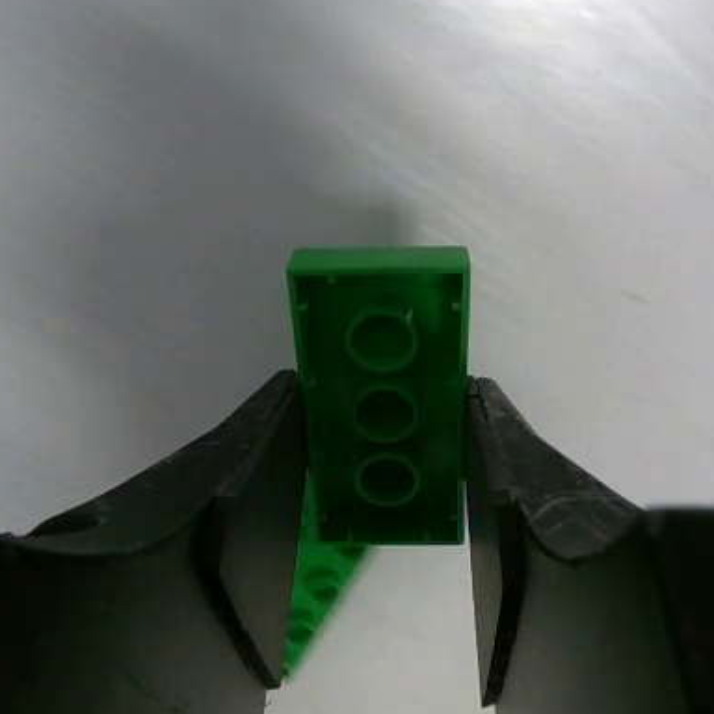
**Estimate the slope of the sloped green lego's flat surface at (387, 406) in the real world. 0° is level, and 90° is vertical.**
4°

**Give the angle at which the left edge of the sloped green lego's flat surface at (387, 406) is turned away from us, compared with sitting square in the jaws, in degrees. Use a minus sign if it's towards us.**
-3

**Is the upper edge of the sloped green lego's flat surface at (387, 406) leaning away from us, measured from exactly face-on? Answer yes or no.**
no

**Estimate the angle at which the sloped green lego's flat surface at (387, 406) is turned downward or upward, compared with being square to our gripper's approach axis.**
up by 25°

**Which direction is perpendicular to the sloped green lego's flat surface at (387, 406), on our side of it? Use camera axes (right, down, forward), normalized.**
[-0.03, 0.49, -0.87]

